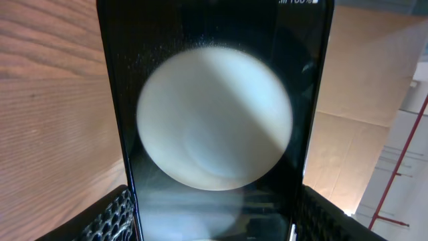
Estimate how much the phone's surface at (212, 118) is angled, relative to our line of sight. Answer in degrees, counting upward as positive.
-19
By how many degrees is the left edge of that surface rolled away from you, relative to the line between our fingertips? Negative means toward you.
0
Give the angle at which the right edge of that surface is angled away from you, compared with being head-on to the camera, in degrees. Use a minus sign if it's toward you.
-1
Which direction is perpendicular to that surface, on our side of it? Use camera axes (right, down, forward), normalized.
x=-0.01, y=0.34, z=-0.94
